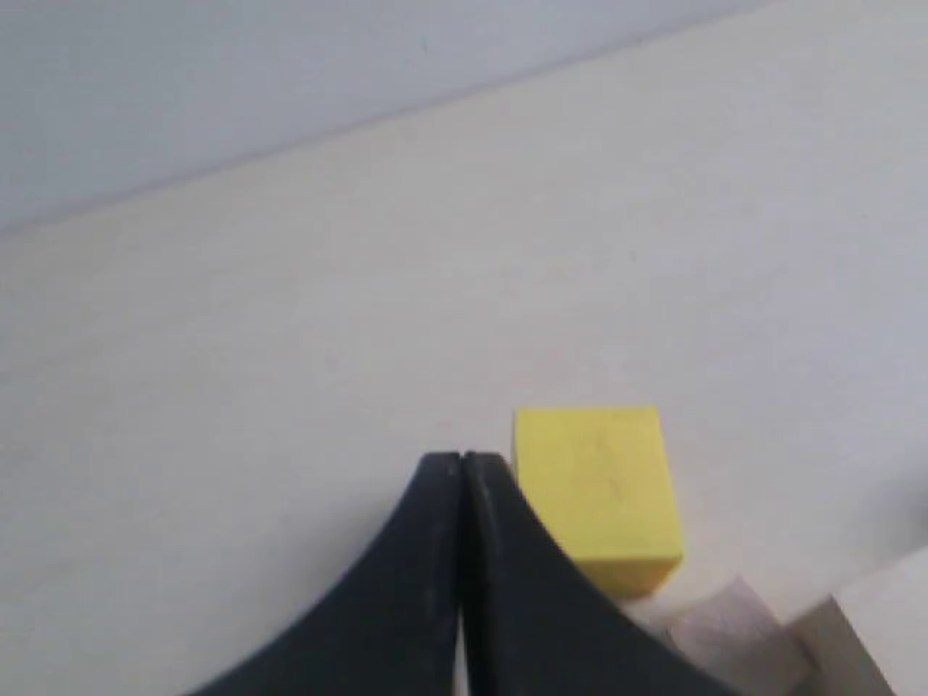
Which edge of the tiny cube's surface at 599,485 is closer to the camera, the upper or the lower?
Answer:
The lower edge.
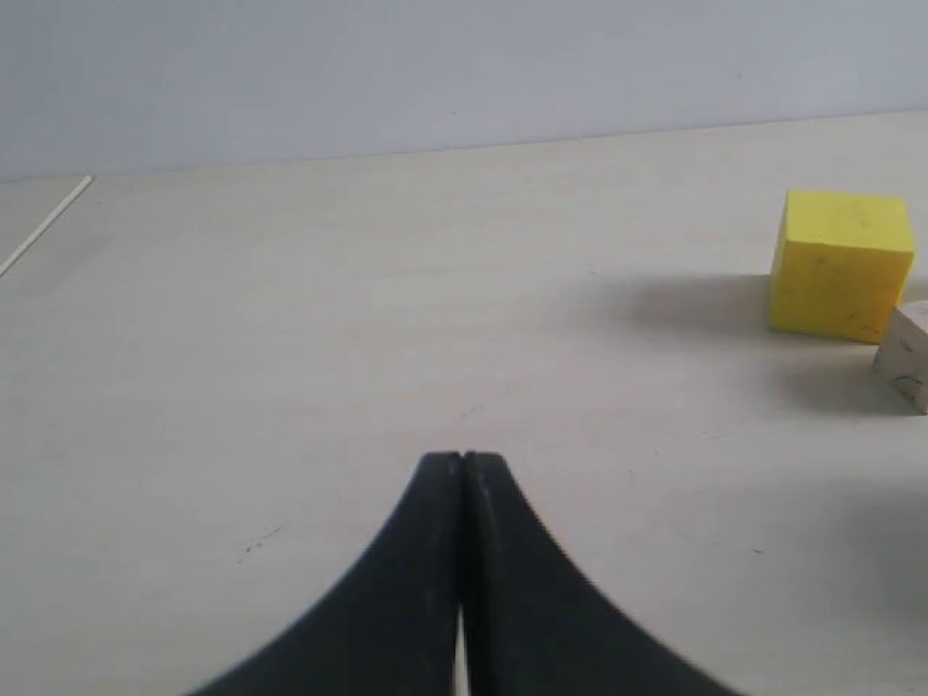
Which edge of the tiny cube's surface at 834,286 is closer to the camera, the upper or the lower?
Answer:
The upper edge.
